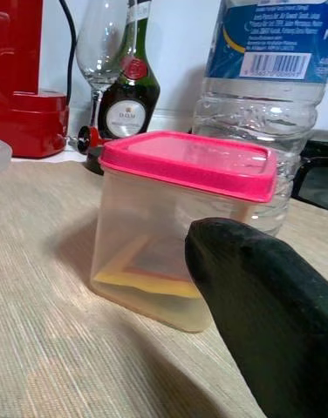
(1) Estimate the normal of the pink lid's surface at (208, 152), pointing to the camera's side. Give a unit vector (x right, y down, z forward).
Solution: [0.20, -0.93, -0.31]
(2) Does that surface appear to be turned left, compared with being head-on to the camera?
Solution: No.
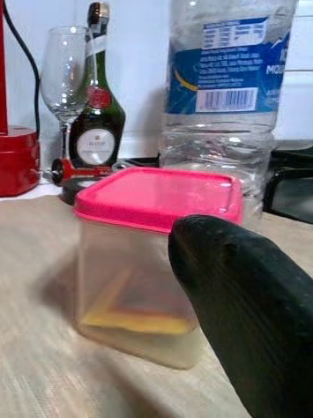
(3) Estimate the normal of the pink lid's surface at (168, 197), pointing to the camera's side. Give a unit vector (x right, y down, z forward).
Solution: [0.08, -0.95, -0.29]
